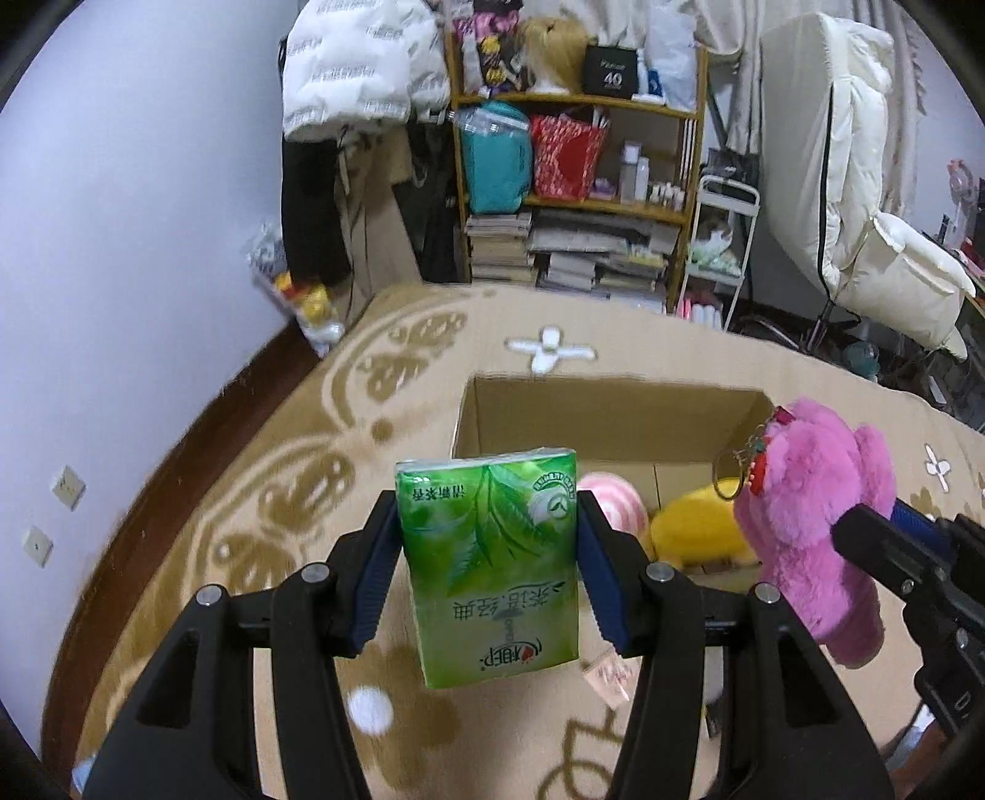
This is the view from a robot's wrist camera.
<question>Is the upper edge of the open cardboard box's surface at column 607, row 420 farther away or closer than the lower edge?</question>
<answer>closer</answer>
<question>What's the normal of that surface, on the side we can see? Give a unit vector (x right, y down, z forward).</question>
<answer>(-0.09, 0.75, -0.66)</answer>
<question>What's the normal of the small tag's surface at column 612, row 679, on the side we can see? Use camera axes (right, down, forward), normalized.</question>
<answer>(-0.04, -0.70, -0.71)</answer>
